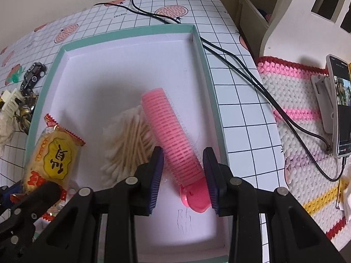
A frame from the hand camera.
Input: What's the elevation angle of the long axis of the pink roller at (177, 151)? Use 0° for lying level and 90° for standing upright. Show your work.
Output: Ends: lower (205, 210); upper (151, 90)
Axis, upper to lower (right, down, forward): (0.40, 0.91, -0.09)
Up: (-0.01, -0.34, -0.94)
Result: 13°
